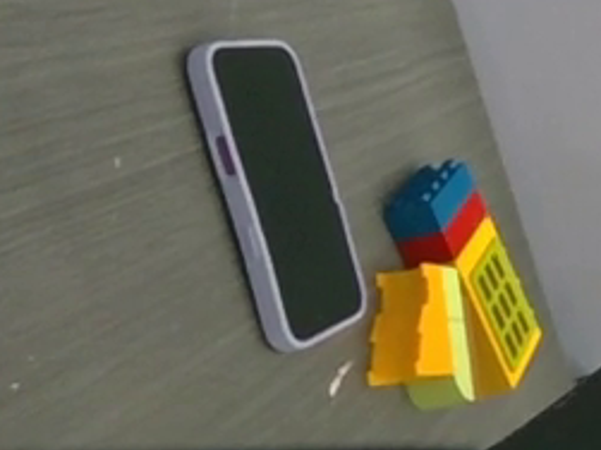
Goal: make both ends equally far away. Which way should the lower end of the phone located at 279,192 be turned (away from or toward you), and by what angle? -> turn it 1 degree toward me
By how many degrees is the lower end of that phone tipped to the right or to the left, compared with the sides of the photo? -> 17 degrees right
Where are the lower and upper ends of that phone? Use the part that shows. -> 324,342 and 233,38
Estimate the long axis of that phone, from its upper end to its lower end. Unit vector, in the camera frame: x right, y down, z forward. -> x=0.27, y=0.96, z=0.04
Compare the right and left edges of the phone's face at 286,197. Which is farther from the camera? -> right
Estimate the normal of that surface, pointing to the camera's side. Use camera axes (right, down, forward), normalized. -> x=0.81, y=-0.20, z=-0.55
